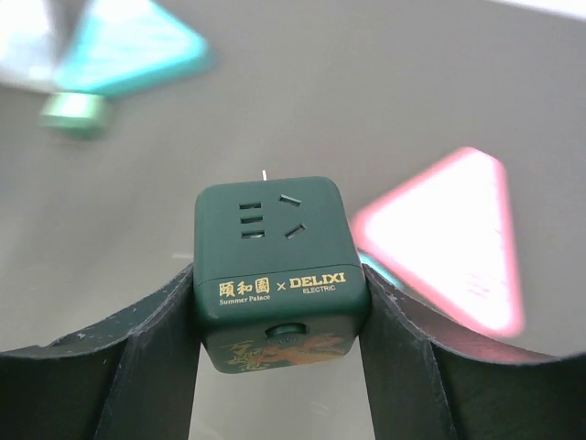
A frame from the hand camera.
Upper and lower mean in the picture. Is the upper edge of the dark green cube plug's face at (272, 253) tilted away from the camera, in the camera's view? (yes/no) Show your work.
Normal (right, down, forward): x=0.05, y=-0.59, z=-0.81
Result: yes

